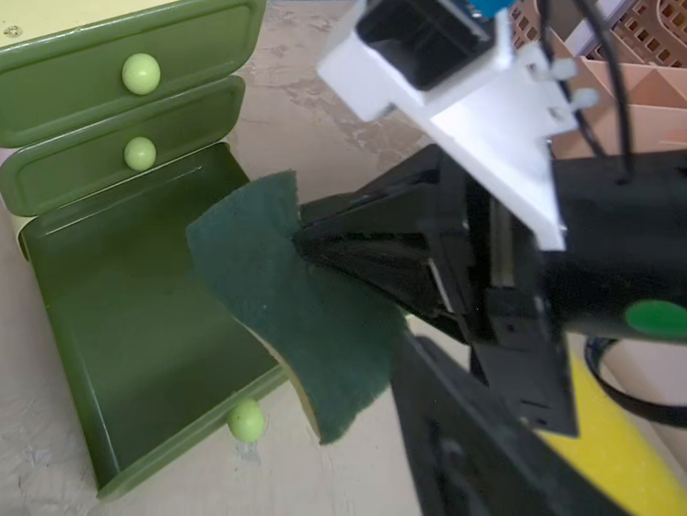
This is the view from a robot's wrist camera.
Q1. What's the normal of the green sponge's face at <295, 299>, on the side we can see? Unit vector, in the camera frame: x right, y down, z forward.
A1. [0.34, -0.23, -0.91]

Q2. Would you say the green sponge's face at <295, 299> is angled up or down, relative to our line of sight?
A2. up

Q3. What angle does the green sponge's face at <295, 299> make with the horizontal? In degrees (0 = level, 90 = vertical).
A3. 14°

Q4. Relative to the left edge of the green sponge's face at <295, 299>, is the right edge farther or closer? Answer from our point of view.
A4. farther

